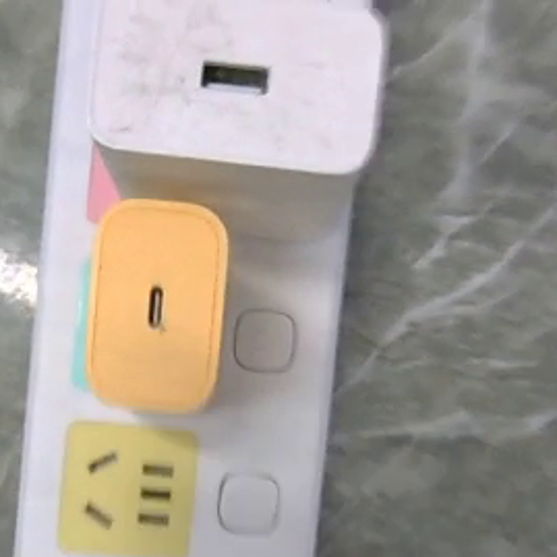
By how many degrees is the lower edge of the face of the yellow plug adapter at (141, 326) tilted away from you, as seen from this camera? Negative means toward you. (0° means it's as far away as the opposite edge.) -10
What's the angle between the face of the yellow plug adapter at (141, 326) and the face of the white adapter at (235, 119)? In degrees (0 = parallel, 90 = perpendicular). 2 degrees.
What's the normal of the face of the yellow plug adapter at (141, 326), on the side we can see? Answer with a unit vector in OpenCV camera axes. x=0.04, y=-0.22, z=-0.97
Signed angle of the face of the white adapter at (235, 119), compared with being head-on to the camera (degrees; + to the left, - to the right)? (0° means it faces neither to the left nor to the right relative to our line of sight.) 0
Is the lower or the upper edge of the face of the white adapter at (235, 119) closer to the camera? Lower.
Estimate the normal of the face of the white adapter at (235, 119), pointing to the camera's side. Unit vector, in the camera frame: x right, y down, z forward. x=0.05, y=-0.19, z=-0.98
